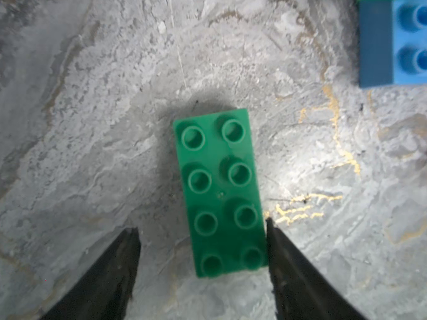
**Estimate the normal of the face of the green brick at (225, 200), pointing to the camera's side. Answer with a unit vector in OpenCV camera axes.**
(0.04, 0.18, -0.98)

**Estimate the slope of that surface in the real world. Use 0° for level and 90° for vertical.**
2 degrees

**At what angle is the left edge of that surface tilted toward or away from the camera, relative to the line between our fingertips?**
away by 1 degree

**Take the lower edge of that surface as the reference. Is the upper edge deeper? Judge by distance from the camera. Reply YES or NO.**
NO

